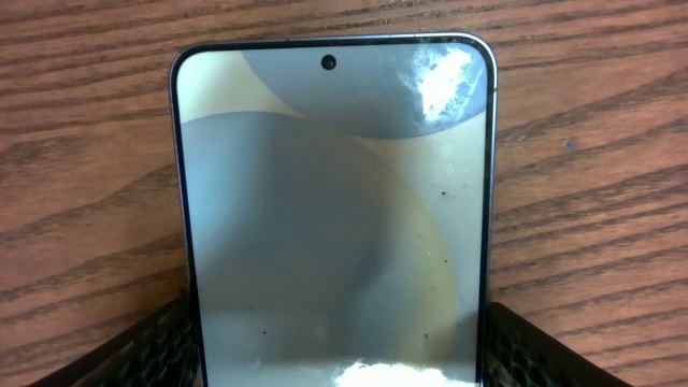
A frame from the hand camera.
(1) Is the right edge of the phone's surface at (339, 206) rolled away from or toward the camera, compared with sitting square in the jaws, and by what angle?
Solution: 1 degree toward.
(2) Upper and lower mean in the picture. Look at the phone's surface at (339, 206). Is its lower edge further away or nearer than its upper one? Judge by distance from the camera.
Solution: Further away.
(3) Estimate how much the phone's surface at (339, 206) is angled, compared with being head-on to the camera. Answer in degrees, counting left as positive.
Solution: 2
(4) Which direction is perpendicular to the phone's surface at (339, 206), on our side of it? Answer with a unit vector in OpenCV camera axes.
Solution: x=-0.03, y=0.15, z=-0.99
